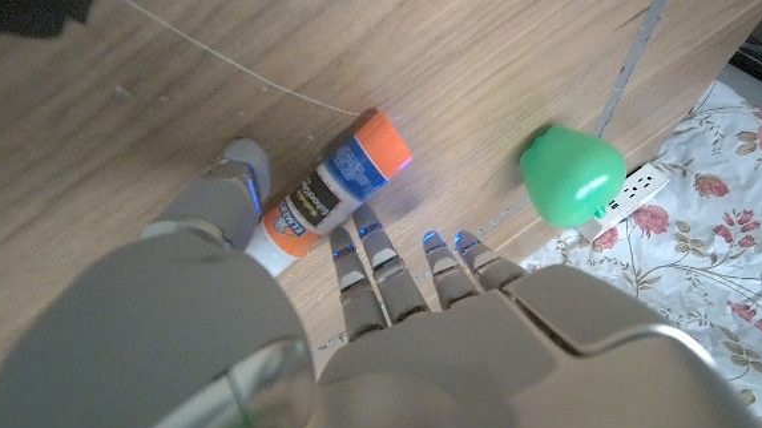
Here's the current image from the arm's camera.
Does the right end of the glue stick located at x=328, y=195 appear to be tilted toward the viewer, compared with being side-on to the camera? Yes.
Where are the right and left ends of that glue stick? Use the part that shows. x=395, y=130 and x=258, y=263
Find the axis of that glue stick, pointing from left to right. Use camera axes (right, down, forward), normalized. x=0.76, y=-0.64, z=-0.14
